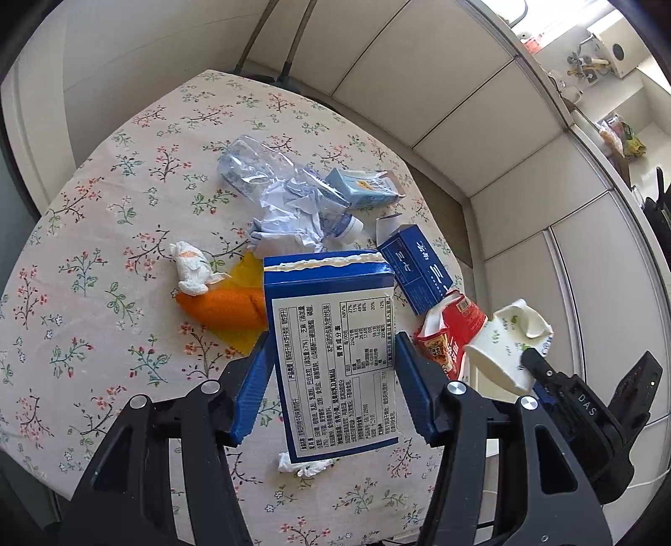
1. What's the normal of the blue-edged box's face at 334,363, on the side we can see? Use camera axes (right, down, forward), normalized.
[0.30, 0.00, -0.96]
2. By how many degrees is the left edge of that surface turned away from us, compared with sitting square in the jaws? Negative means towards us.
-16
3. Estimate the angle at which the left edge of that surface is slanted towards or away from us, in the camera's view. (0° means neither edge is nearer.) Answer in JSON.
{"direction": "towards", "degrees": 18}
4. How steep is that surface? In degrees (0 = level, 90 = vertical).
25 degrees
